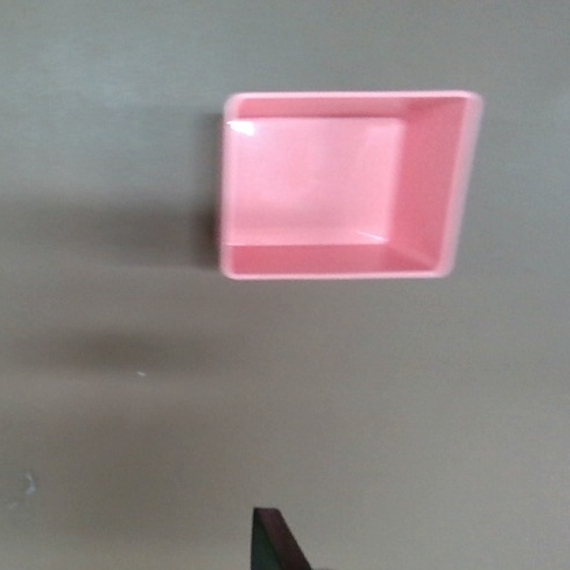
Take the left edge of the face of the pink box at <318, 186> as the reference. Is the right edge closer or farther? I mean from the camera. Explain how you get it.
Normal (right, down, forward): (0.28, 0.24, -0.93)
Result: farther
